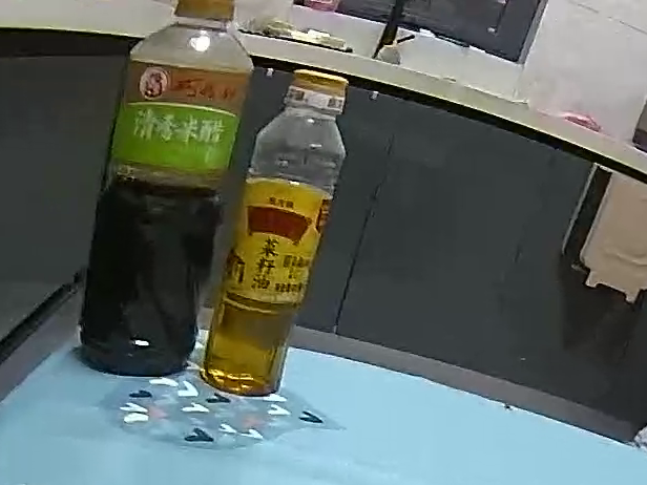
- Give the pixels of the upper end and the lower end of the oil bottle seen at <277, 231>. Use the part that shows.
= <323, 73> and <237, 394>
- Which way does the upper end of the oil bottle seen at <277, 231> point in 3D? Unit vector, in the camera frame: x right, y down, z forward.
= x=0.25, y=-0.95, z=-0.17
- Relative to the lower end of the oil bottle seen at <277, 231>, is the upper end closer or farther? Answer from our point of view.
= Closer
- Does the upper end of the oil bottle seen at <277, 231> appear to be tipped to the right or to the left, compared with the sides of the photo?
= To the right
